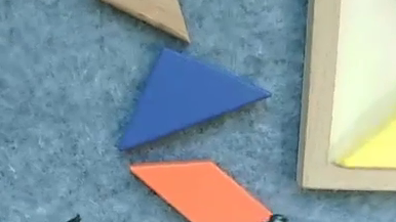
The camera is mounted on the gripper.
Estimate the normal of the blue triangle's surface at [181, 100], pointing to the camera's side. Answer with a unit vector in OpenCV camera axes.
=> x=0.07, y=0.05, z=-1.00
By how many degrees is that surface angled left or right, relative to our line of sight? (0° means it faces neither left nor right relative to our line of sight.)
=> Right by 2 deg
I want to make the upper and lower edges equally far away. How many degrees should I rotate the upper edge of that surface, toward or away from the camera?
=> Turn it away from the camera by 2 deg
